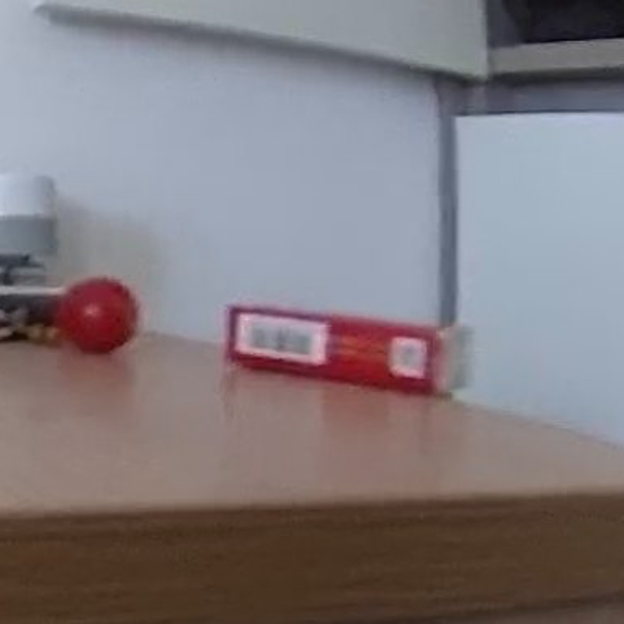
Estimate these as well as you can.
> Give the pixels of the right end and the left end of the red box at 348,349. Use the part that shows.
468,368 and 226,333
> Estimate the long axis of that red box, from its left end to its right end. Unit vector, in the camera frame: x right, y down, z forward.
x=0.93, y=0.08, z=-0.36
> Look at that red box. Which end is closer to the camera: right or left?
right
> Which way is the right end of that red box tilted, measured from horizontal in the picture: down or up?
down
